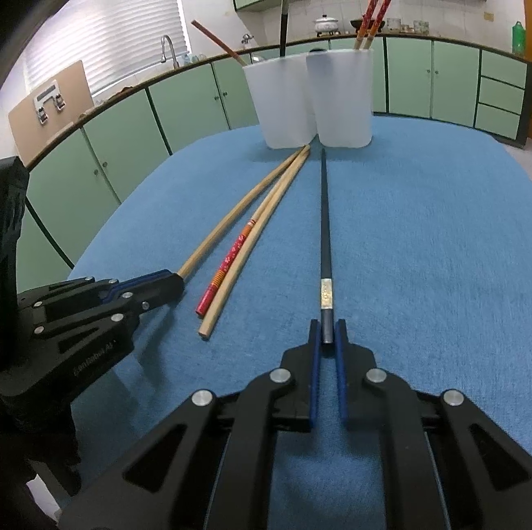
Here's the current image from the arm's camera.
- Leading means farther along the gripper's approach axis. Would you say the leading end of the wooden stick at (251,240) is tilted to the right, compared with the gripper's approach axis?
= Yes
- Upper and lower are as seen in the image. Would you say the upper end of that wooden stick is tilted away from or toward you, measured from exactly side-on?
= Away from me
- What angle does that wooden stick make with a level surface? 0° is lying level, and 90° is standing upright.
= 0 degrees
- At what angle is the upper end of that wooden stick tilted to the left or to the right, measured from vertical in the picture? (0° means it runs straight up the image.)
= To the right by 29 degrees
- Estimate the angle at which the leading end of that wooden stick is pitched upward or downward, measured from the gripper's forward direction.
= Upward by 37 degrees
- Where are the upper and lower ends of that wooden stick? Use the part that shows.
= (309,146) and (202,338)
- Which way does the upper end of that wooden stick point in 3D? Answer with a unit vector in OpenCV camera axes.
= x=0.35, y=-0.76, z=0.54
